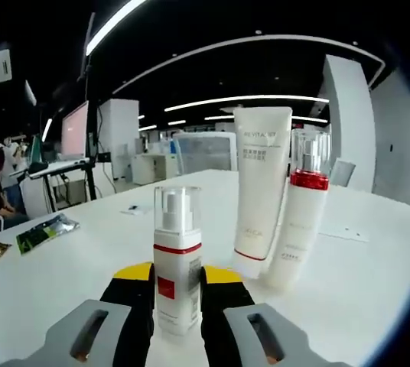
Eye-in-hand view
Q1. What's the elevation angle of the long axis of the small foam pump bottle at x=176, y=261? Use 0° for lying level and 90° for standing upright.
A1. 72°

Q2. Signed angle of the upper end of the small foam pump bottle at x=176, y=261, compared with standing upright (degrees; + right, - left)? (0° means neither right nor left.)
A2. 1

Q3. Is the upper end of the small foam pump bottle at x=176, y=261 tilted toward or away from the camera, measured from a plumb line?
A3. away

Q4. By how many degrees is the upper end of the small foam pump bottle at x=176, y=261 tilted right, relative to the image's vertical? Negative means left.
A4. -2

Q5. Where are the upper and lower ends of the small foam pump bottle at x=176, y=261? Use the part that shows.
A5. x=174, y=186 and x=179, y=334

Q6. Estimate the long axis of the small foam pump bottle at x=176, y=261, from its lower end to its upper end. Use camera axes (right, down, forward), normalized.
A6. x=-0.04, y=-1.00, z=0.09

